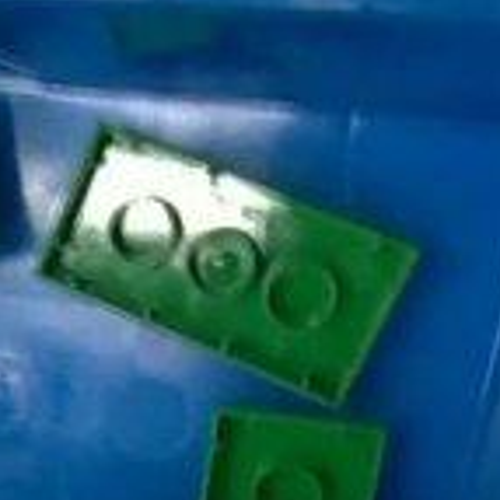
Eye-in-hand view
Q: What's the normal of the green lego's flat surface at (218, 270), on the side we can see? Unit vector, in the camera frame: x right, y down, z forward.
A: x=-0.13, y=0.00, z=-0.99
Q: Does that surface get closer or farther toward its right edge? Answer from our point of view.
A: Closer.
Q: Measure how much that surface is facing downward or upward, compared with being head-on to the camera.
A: Downward by 1°.
